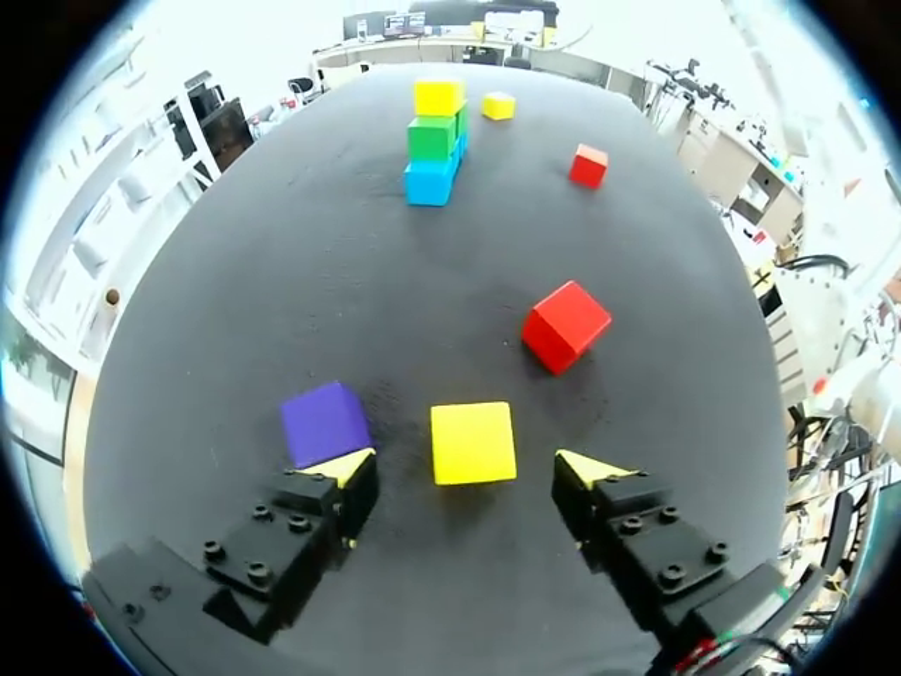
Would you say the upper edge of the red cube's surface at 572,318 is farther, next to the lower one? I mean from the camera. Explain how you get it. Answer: Normal (right, down, forward): [-0.02, -0.47, -0.88]
Result: yes
